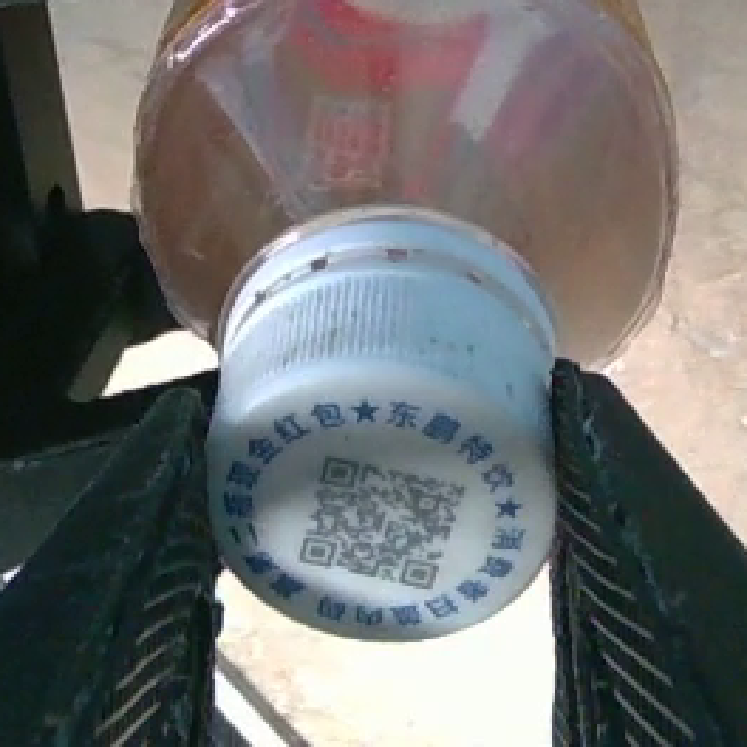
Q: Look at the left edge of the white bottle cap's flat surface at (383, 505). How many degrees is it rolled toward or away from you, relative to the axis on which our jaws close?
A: Away by 4°
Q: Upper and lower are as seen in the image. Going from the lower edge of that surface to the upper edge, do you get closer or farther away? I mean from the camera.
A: Closer
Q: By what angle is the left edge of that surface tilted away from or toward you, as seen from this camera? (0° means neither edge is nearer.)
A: Away by 6°
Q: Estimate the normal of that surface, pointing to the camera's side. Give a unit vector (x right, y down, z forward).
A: x=-0.09, y=0.60, z=-0.80
